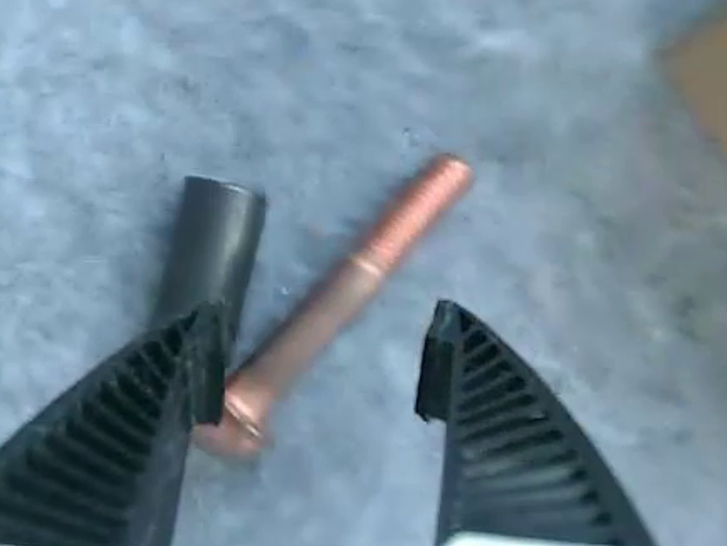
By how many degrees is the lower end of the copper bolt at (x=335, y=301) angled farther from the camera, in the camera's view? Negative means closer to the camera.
-5
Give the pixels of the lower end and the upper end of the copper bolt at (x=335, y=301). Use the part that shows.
(x=202, y=449) and (x=462, y=159)
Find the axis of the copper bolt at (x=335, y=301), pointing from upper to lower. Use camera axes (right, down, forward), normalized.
x=-0.66, y=0.74, z=-0.13
